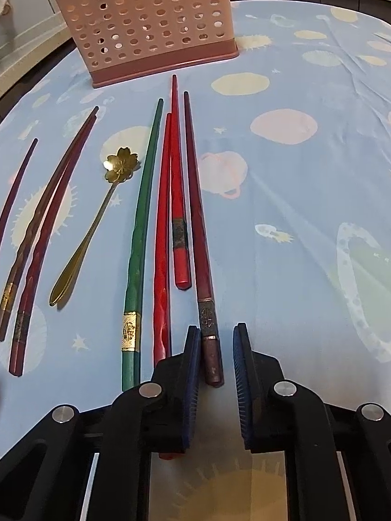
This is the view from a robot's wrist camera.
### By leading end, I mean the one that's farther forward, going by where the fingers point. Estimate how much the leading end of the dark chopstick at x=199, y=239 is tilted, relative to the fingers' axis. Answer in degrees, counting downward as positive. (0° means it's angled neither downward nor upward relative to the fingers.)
-46

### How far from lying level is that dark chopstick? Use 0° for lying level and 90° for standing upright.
1°

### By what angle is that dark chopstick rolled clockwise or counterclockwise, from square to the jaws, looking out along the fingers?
counterclockwise by 10°

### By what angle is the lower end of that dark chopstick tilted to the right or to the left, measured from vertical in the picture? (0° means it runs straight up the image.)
to the right by 6°

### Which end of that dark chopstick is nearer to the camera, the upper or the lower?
the lower end

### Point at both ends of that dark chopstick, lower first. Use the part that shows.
x=216, y=387 and x=185, y=92

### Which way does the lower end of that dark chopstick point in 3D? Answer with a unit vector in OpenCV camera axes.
[0.08, 0.86, -0.50]

